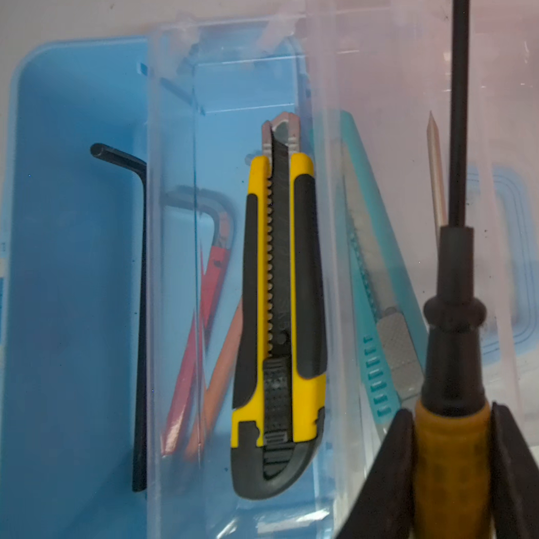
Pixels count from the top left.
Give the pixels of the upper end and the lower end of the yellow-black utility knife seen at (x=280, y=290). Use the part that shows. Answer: (x=284, y=112) and (x=276, y=495)
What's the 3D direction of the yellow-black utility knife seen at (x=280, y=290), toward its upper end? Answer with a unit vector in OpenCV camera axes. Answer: x=0.00, y=-0.99, z=0.11
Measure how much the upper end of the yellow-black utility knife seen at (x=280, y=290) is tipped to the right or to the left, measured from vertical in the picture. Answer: Right by 1°.
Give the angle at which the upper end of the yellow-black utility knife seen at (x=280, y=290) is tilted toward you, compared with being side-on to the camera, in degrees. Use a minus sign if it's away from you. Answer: -4
